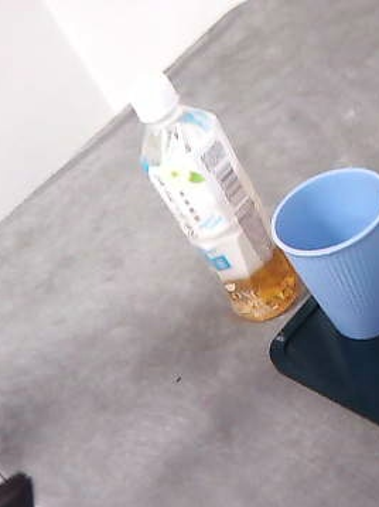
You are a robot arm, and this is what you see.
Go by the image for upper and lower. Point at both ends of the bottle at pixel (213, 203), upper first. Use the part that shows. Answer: (145, 79) and (274, 316)
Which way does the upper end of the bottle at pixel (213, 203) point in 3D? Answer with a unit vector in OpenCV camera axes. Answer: (-0.47, -0.77, -0.43)
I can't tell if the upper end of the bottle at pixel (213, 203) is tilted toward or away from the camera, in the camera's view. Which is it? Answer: toward the camera
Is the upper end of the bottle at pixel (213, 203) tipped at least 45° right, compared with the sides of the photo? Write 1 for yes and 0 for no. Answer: 0
